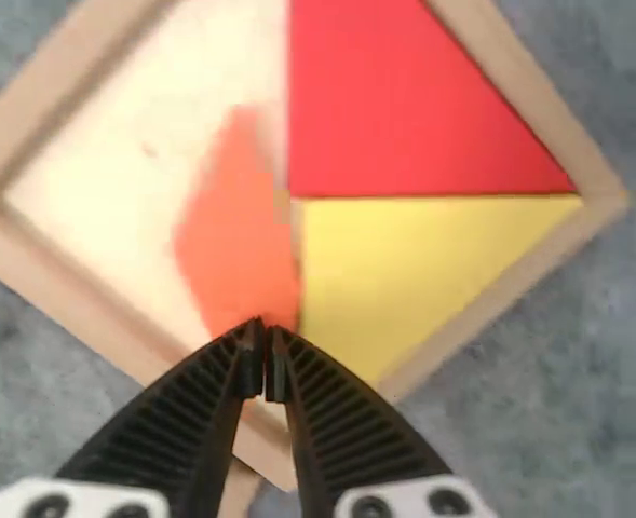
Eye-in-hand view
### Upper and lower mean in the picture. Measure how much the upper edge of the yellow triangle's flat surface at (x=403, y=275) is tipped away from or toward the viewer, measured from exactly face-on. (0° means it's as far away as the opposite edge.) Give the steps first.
Normal (right, down, forward): x=0.11, y=0.32, z=-0.94
Result: 21 degrees toward.

